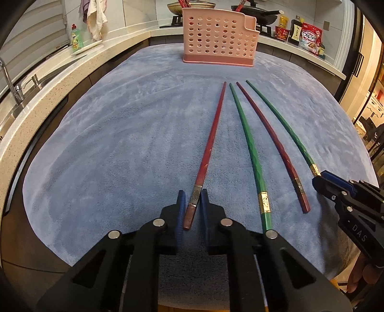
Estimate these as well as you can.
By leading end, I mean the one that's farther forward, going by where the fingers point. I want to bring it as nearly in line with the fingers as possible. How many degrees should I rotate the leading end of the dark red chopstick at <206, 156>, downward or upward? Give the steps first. Ends: upper <225, 81>; lower <185, 230>
Axis, lower to upper (right, down, forward): [0.27, -0.79, 0.55]
Fingers: [-0.01, -0.27, 0.96]
Result: Turn it 40° down.
